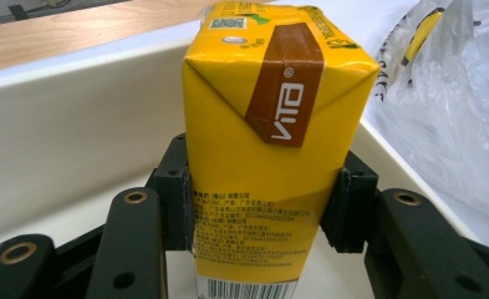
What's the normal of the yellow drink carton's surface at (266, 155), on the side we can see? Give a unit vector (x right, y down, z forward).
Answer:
(0.02, 0.54, -0.84)
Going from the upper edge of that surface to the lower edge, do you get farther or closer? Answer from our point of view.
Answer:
Farther.
